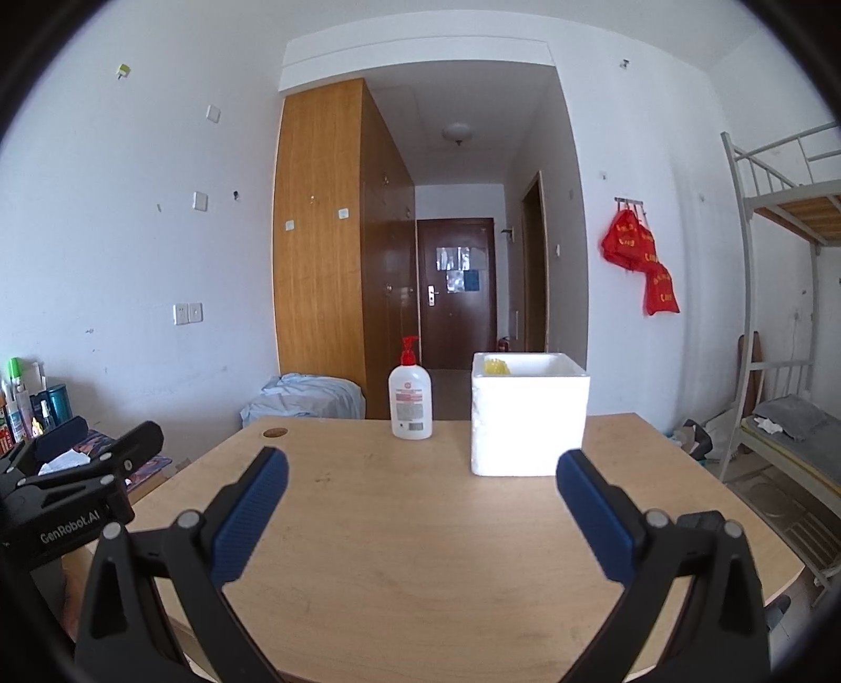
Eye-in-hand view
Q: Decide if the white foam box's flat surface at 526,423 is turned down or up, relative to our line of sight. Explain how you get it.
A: Normal (right, down, forward): [-0.19, 0.16, -0.97]
Result: down
